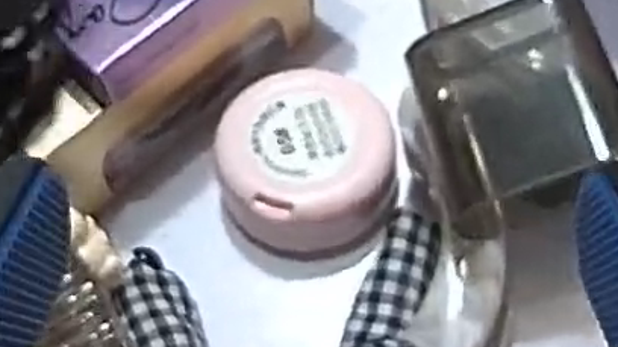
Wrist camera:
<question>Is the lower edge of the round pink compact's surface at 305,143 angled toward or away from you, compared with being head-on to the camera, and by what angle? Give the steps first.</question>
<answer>Normal (right, down, forward): x=-0.07, y=-0.50, z=-0.86
Result: toward by 32 degrees</answer>
